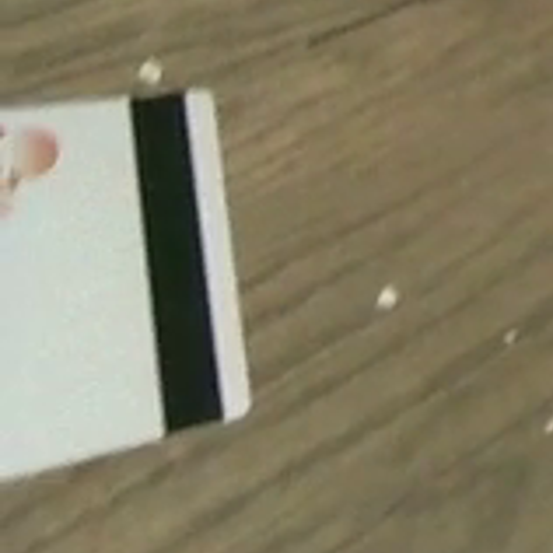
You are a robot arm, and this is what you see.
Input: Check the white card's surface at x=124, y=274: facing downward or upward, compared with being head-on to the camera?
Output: Up
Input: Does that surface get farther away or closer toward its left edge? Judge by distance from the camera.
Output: Closer
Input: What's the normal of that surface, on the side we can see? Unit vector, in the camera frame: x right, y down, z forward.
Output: (0.26, -0.24, -0.94)
